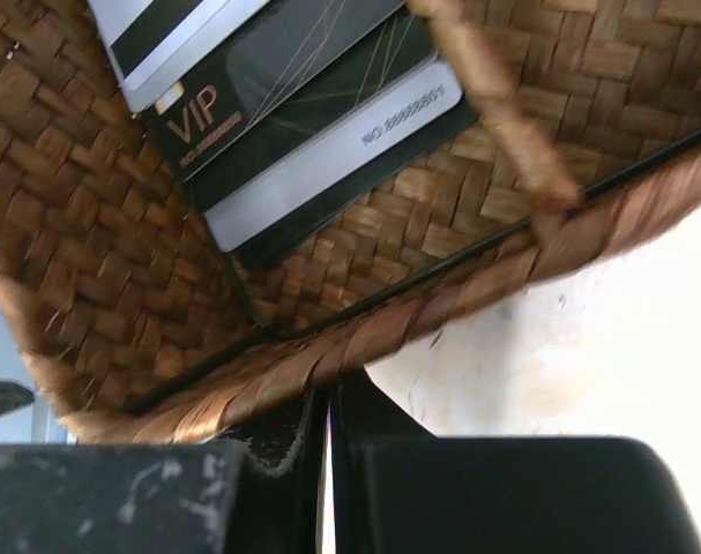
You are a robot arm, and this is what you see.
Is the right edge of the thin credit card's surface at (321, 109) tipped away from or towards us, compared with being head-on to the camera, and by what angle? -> 23 deg towards
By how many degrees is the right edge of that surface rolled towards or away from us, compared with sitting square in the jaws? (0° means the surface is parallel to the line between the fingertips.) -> 21 deg towards
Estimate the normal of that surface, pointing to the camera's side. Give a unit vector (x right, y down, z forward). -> (-0.33, 0.15, -0.93)
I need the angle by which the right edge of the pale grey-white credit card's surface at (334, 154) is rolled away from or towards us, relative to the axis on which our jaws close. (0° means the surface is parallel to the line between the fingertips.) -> 20 deg towards
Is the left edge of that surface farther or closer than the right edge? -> farther
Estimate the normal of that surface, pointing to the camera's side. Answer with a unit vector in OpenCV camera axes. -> (-0.32, 0.17, -0.93)
